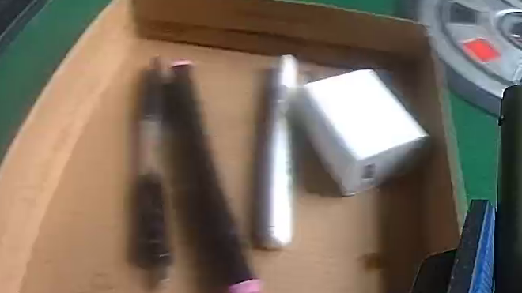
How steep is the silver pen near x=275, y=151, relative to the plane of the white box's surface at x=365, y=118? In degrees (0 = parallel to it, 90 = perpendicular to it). 0 degrees.
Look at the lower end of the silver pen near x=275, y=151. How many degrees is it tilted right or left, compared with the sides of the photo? 2 degrees left.
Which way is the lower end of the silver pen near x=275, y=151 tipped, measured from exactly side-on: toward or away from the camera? Toward.
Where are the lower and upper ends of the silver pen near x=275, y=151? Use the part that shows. x=275, y=248 and x=283, y=54
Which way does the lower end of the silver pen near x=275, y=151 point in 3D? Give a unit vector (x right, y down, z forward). [-0.07, 0.76, -0.65]
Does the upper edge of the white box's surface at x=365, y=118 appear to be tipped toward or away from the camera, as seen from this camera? Away.
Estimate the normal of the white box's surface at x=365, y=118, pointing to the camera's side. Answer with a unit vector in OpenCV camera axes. [-0.03, -0.64, -0.76]
